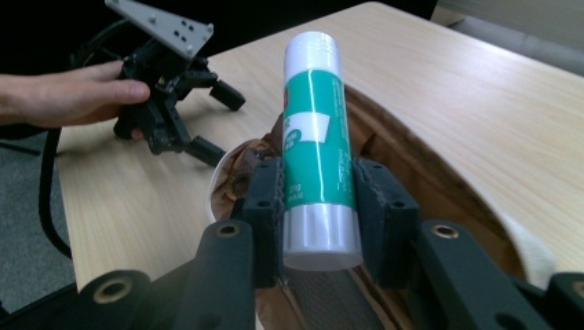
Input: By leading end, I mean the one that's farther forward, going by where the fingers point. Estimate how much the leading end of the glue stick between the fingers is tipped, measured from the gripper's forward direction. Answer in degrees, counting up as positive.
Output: 40
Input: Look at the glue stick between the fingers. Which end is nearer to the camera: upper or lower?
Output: Lower.
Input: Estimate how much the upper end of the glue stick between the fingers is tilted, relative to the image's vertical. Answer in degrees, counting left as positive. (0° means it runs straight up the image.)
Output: 2
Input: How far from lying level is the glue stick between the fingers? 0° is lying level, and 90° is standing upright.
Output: 10°.
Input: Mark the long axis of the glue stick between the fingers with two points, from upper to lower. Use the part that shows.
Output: (312, 31) and (321, 270)
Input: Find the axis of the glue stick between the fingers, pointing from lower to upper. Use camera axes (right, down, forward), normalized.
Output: x=0.01, y=-0.85, z=0.53
